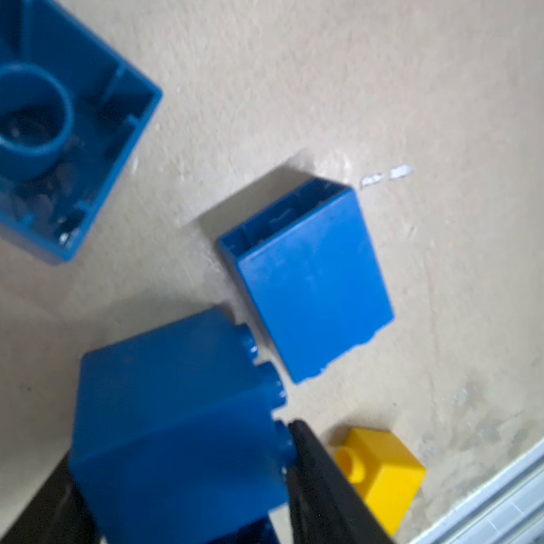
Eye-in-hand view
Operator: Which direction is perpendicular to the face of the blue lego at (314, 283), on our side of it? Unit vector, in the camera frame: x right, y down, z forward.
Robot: (0.41, 0.36, -0.84)
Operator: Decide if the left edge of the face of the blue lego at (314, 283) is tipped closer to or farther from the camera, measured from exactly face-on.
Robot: closer
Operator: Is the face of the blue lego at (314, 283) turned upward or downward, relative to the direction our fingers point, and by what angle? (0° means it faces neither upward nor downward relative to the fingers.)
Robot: 10 degrees up
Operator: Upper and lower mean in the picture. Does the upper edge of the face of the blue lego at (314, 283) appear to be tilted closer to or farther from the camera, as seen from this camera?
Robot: closer
